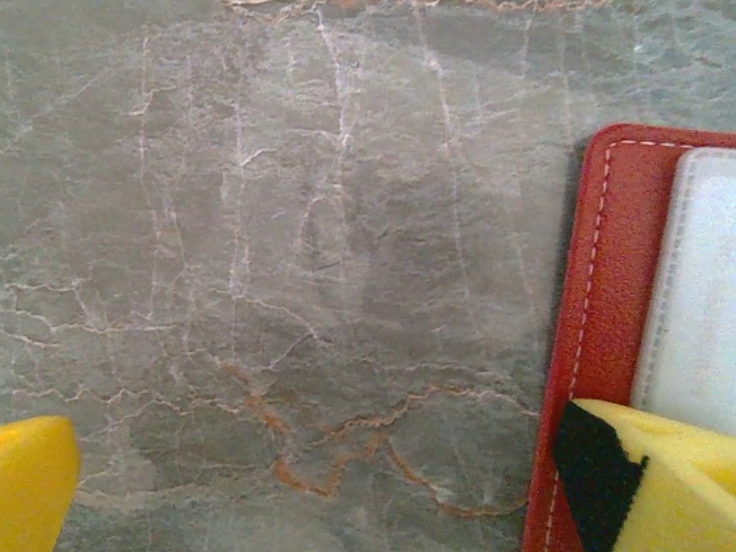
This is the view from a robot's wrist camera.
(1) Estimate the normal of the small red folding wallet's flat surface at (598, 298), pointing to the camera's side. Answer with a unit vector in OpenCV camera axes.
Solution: x=-0.04, y=0.09, z=-1.00
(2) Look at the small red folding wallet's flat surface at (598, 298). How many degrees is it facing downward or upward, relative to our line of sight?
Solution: Downward by 8°.
